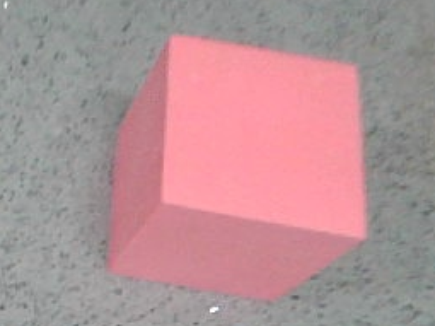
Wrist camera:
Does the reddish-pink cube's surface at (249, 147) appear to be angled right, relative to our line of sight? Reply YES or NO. YES
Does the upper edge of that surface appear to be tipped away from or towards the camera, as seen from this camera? Away from the camera
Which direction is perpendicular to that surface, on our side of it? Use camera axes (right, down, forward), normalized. (0.35, -0.47, -0.81)
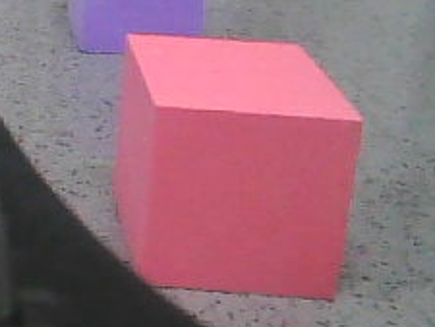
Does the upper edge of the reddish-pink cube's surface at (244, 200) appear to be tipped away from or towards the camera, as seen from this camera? Towards the camera
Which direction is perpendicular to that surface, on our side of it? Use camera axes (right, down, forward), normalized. (0.16, 0.47, -0.87)
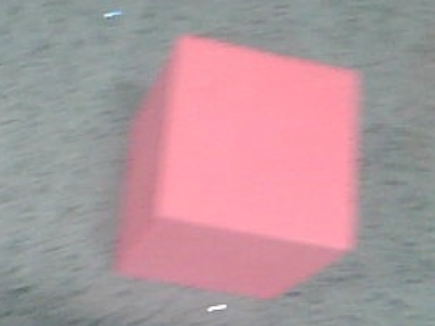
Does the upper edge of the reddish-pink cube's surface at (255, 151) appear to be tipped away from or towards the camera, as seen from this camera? Away from the camera
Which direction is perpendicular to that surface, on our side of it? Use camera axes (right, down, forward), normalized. (0.31, -0.39, -0.87)
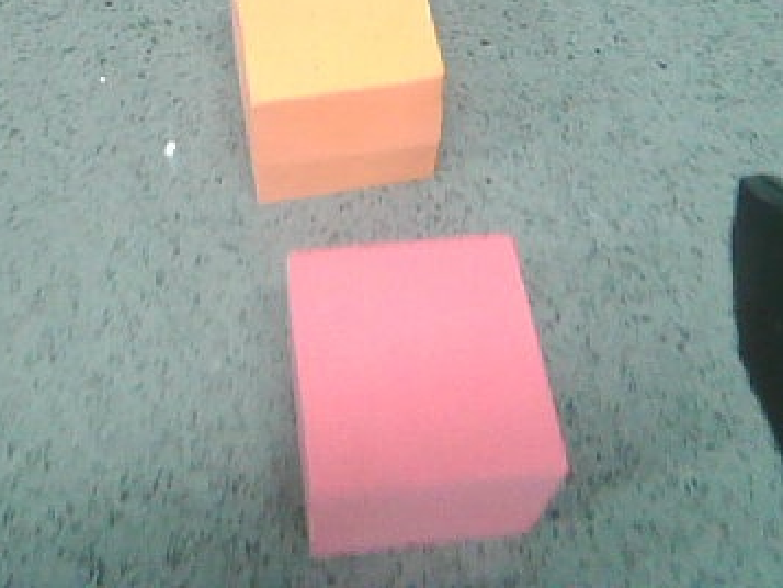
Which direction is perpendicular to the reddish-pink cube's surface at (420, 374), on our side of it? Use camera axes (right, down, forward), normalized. (0.05, -0.39, -0.92)
